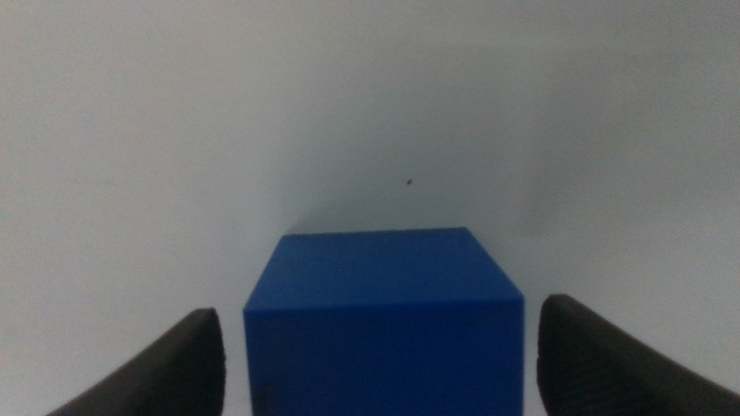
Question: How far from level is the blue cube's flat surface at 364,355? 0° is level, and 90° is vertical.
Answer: 4°

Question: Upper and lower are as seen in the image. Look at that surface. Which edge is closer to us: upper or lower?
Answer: the upper edge

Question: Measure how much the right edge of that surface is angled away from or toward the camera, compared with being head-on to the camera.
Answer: 3° away from the camera

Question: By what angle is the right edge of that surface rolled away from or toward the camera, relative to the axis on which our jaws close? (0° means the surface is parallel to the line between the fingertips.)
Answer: 4° away from the camera

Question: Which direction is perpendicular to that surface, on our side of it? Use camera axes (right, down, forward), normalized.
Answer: [0.06, 0.10, -0.99]

